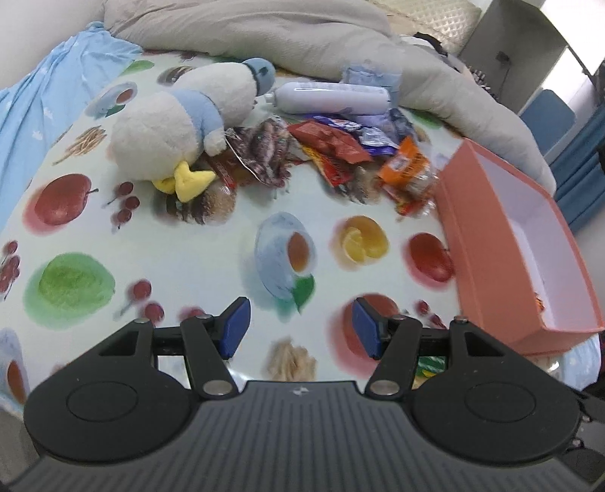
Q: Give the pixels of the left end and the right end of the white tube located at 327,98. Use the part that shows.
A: 265,97 and 390,104
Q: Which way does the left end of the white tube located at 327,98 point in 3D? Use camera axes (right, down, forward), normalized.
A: x=-0.96, y=0.11, z=-0.24
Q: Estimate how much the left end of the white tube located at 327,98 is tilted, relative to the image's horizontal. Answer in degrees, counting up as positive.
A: 3
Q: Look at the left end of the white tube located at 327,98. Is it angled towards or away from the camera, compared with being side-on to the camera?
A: towards
